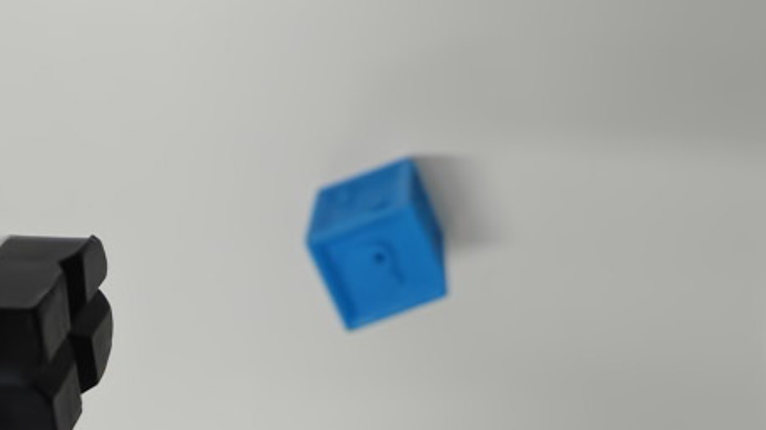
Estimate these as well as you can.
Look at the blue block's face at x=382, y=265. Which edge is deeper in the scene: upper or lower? Lower
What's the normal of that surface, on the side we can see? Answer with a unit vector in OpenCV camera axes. [-0.10, 0.48, -0.87]
